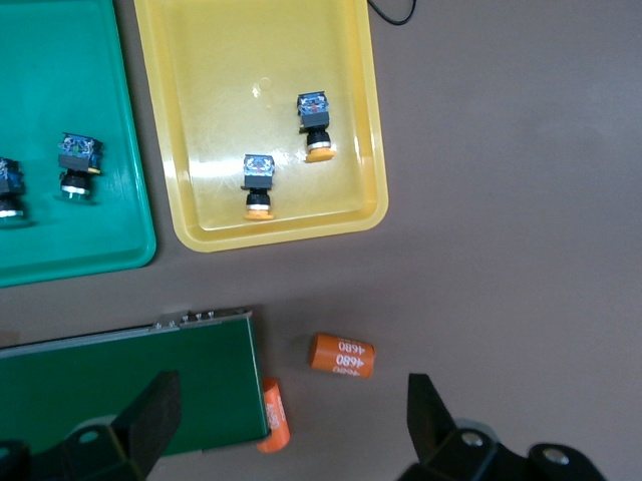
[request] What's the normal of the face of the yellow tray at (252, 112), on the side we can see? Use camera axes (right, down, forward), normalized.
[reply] [0.12, 0.12, -0.99]
